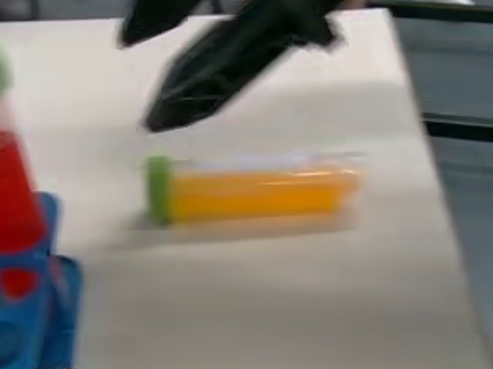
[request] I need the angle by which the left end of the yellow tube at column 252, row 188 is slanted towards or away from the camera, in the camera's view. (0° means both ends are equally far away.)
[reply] towards the camera by 6°
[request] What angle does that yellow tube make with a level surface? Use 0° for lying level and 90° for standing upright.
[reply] 4°
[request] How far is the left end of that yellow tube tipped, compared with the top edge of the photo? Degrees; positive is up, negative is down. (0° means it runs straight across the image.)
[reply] -3
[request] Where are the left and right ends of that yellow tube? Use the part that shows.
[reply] column 148, row 193 and column 358, row 184
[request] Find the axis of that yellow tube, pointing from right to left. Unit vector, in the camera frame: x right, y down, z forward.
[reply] [-0.99, 0.04, -0.10]
